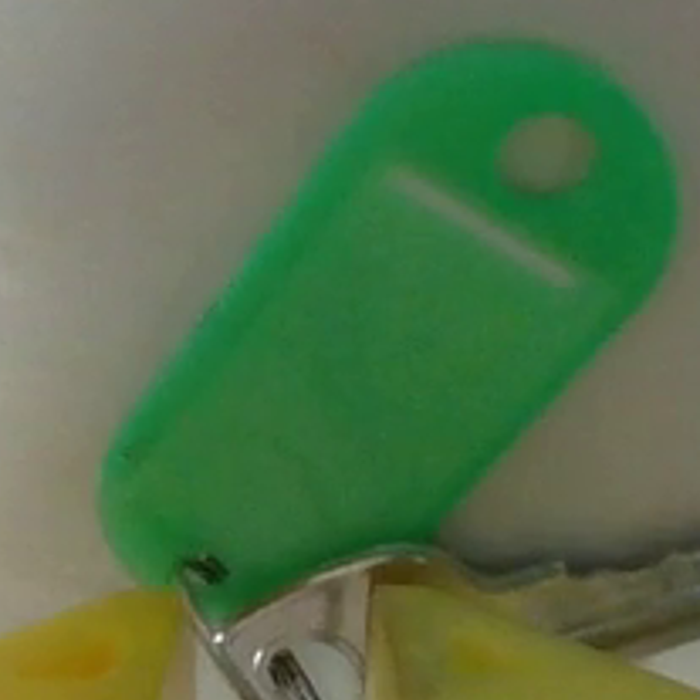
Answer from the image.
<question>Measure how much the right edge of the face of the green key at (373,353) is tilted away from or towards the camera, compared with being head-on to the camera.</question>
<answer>Towards by 2 degrees.</answer>
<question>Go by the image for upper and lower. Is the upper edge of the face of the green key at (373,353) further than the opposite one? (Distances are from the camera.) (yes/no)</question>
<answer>No.</answer>
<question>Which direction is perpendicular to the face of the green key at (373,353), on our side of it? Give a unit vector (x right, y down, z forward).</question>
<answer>[-0.04, 0.49, -0.87]</answer>
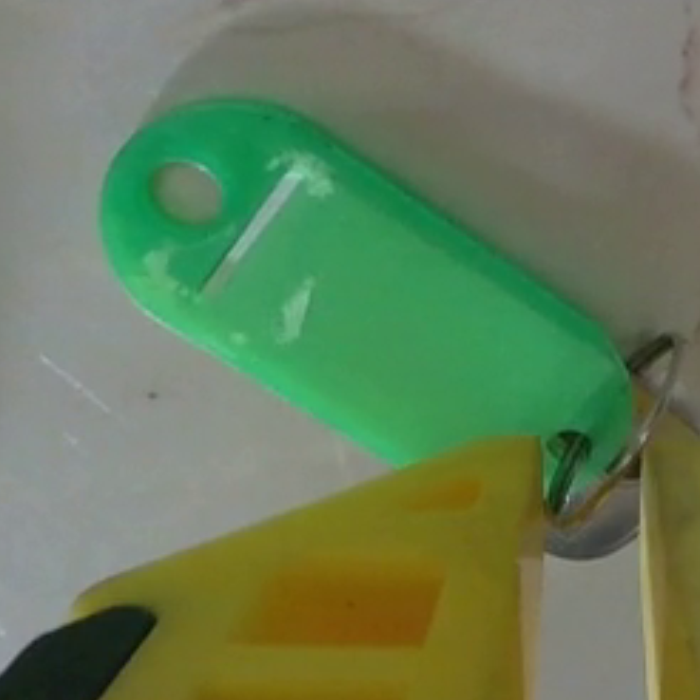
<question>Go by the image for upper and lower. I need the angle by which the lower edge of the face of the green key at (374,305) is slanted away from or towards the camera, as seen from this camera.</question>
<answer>Away by 29 degrees.</answer>
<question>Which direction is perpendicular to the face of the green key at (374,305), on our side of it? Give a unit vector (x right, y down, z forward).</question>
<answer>[-0.14, 0.51, -0.85]</answer>
